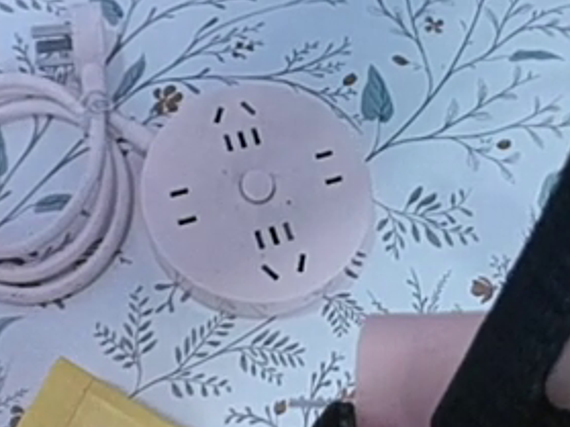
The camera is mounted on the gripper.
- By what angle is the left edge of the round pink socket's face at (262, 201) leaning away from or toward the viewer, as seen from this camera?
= 3° toward the viewer
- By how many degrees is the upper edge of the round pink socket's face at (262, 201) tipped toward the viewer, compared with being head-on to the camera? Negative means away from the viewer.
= -21
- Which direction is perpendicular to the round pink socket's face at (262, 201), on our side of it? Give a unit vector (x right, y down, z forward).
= [0.08, -0.34, -0.94]
